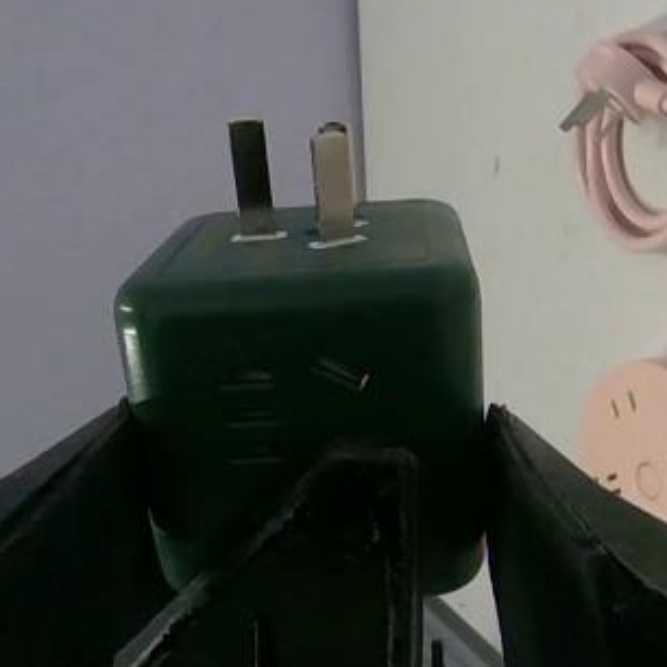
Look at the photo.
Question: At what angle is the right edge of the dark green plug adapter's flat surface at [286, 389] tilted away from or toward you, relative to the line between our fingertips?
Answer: 0°

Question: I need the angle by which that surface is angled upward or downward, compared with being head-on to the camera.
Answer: 16° downward

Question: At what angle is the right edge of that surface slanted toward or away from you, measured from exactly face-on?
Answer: 5° toward me

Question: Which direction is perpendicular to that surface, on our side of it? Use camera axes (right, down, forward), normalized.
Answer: [-0.02, 0.21, -0.98]

